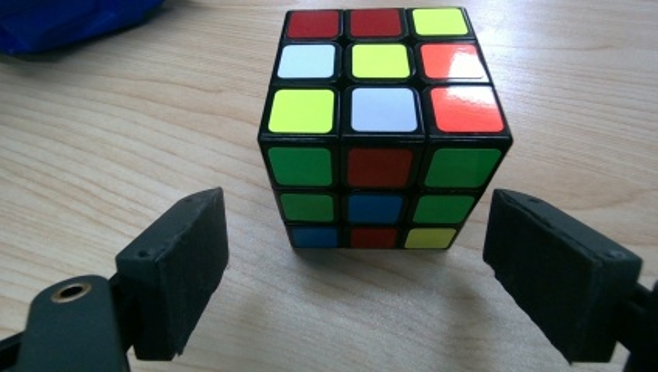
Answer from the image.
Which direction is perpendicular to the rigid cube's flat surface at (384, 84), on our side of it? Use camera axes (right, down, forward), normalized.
[-0.04, -0.55, -0.83]
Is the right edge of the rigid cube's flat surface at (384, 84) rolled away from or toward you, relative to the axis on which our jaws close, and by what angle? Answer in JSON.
{"direction": "toward", "degrees": 3}
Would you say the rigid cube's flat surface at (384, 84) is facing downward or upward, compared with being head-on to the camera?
Up
